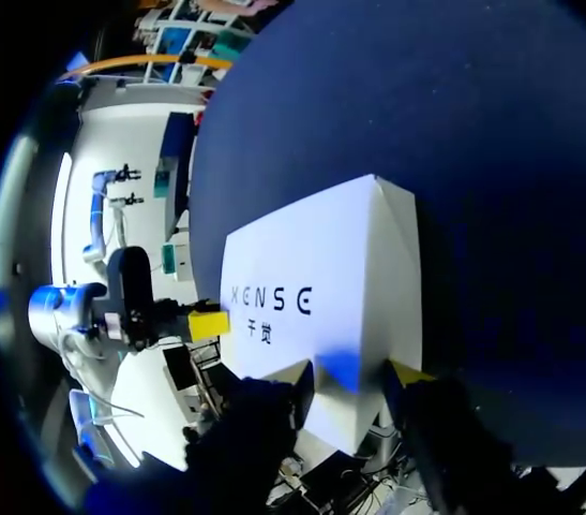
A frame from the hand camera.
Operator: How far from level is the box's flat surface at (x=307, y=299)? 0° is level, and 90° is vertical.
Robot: 13 deg
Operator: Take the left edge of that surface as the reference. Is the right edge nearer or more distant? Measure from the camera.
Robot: nearer
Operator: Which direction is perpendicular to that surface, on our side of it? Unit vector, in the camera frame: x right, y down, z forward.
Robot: [-0.80, -0.15, -0.59]
